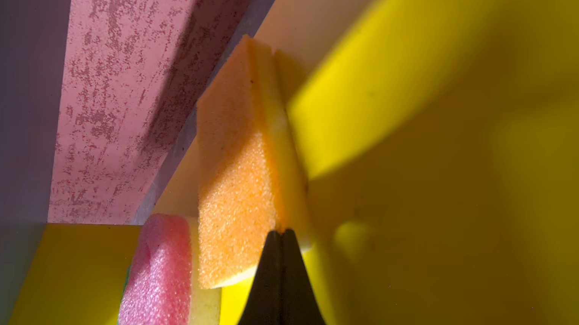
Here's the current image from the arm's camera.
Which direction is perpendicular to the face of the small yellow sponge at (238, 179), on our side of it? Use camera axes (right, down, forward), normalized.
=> [-0.72, -0.09, -0.69]
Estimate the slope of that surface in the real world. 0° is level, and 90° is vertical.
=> 7 degrees.
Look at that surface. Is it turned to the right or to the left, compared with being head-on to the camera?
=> Left.
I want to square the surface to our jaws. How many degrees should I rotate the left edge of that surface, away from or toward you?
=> Turn it toward me by 49 degrees.
